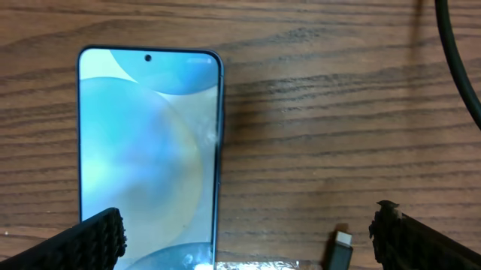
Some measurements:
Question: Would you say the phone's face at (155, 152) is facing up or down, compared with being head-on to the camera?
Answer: Down.

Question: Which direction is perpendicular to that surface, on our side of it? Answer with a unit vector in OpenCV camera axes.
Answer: (-0.03, 0.11, -0.99)

